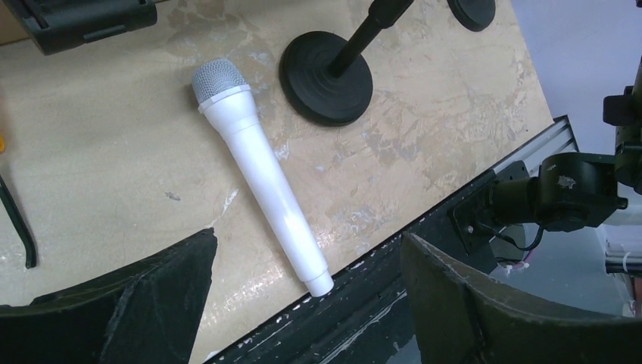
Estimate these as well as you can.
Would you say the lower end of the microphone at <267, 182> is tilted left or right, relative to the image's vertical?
Right.
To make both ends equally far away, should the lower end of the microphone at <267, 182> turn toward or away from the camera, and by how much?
Turn it 7 deg toward the camera.
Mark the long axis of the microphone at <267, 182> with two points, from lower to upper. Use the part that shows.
<323, 294> and <208, 62>
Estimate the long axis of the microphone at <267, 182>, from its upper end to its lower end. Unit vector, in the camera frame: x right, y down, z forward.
(0.42, 0.89, 0.17)
